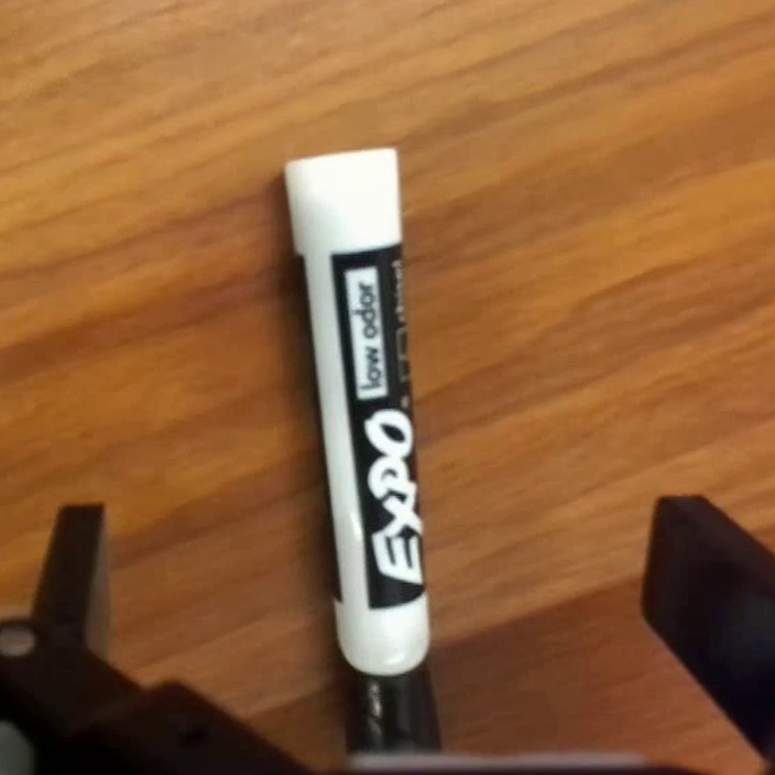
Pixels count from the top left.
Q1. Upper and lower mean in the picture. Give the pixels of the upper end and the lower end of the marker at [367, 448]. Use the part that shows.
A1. [344, 153] and [391, 750]

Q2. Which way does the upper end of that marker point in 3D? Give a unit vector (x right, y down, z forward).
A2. (-0.07, -0.96, -0.27)

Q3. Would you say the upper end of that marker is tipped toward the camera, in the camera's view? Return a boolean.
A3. True

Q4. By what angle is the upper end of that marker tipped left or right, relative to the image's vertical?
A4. 5° left.

